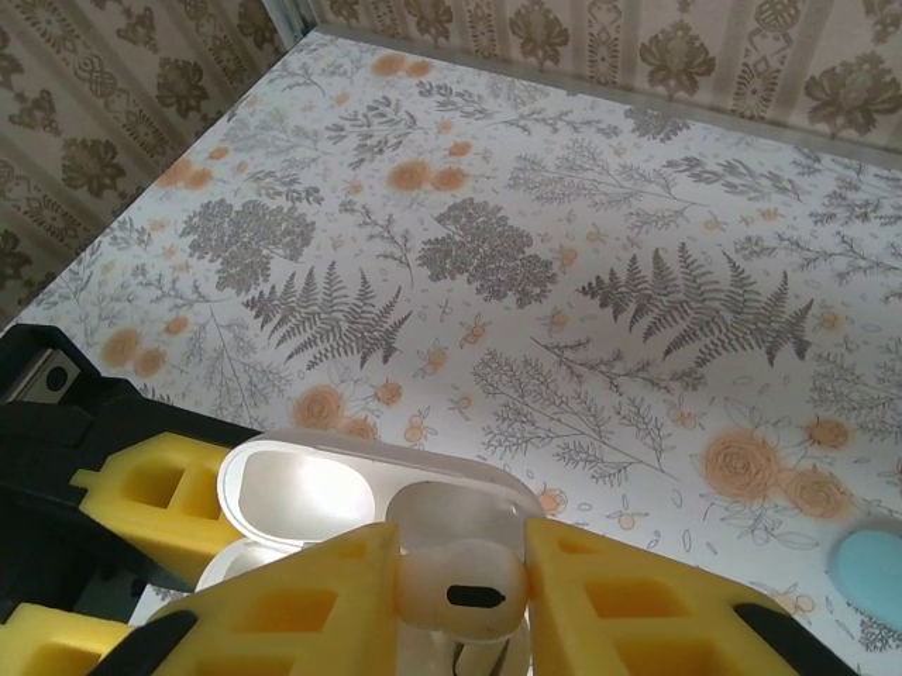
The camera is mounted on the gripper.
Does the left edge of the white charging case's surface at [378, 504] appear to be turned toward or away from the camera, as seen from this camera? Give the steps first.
Normal (right, down, forward): (-0.14, 0.18, -0.97)
Result: away

